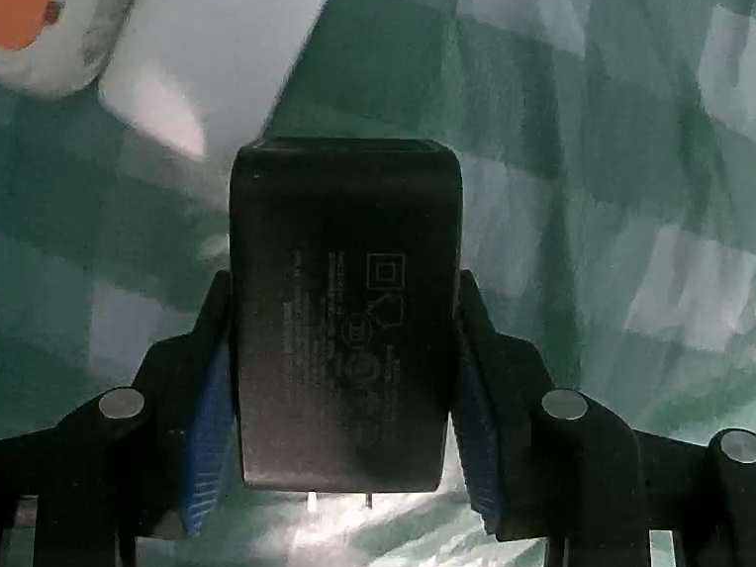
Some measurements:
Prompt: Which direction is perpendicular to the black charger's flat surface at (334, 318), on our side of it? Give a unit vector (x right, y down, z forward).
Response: (0.00, 0.23, -0.97)

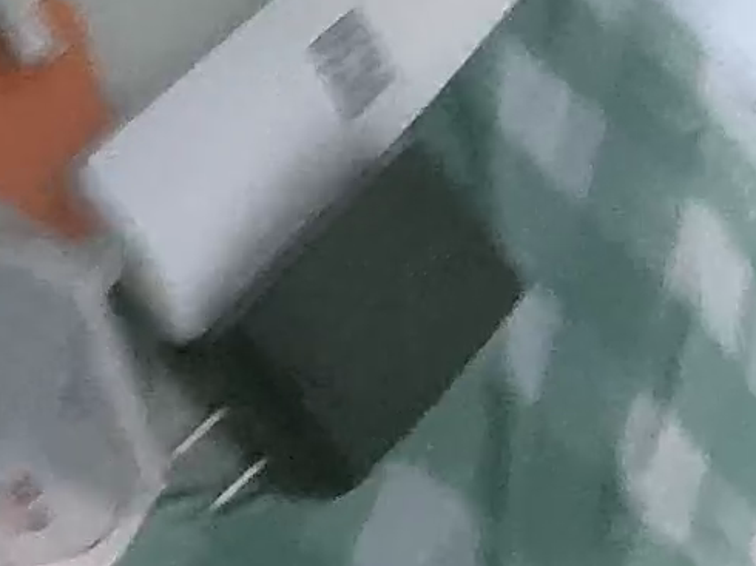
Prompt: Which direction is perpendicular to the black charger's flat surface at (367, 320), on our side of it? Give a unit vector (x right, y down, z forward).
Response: (0.46, -0.19, -0.87)

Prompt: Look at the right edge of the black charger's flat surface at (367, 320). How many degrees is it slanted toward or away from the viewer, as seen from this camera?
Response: 27° away

